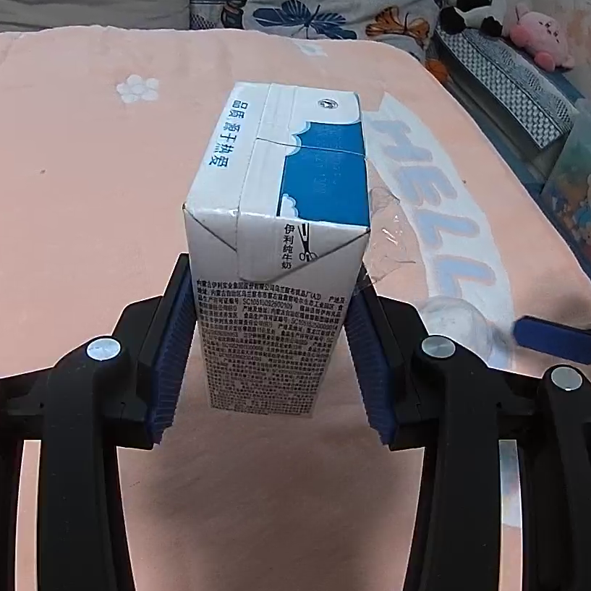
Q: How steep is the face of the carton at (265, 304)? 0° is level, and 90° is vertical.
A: 86 degrees
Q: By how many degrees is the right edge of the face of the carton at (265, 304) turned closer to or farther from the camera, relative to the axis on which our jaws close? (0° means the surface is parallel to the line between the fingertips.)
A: 6 degrees closer
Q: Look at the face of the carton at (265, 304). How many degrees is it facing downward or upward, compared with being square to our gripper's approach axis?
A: 18 degrees down
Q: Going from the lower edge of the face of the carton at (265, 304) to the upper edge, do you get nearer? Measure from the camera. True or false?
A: true
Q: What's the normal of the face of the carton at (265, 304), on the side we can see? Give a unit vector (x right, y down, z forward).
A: x=-0.05, y=0.78, z=-0.62
